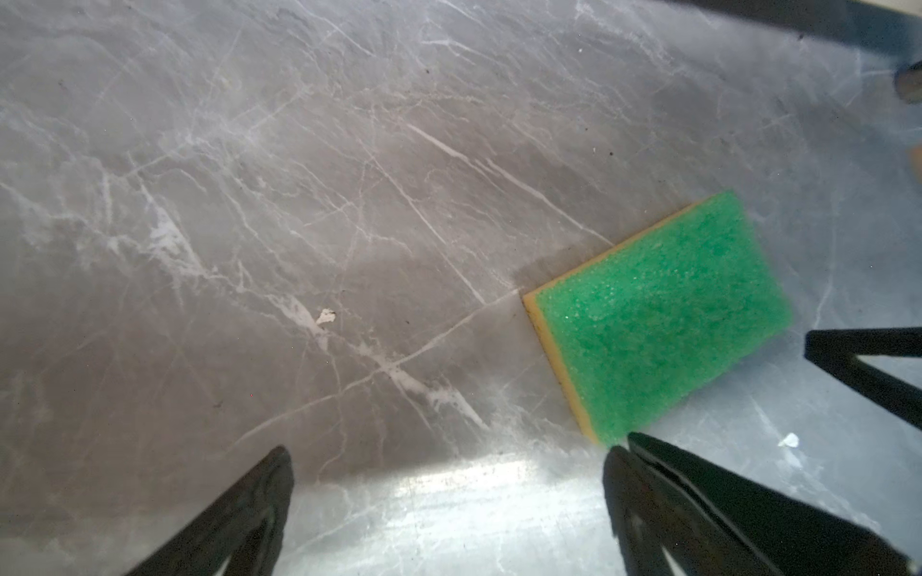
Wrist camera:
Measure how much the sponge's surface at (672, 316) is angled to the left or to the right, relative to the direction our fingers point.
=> 10 degrees right
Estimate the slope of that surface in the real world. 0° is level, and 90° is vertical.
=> 1 degree
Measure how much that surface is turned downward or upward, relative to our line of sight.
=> 3 degrees up
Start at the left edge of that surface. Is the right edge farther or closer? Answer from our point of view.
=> farther
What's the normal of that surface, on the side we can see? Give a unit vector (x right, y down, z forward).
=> [0.20, -0.10, -0.98]
